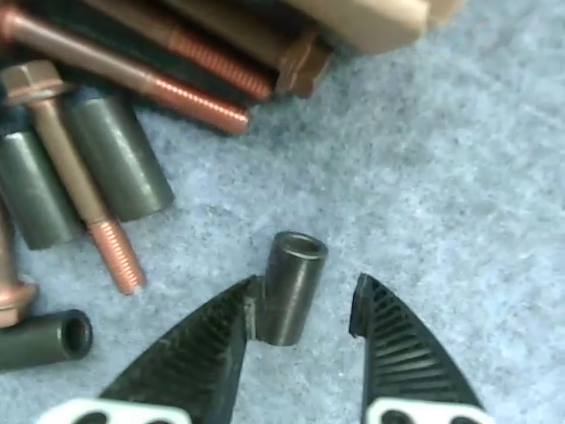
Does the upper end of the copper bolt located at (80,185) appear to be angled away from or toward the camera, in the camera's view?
Toward.

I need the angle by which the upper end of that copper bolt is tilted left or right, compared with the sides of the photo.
Left by 26°.

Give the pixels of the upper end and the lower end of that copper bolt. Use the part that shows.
(21,64) and (134,291)

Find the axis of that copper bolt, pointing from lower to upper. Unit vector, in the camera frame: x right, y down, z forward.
[-0.23, -0.87, -0.43]

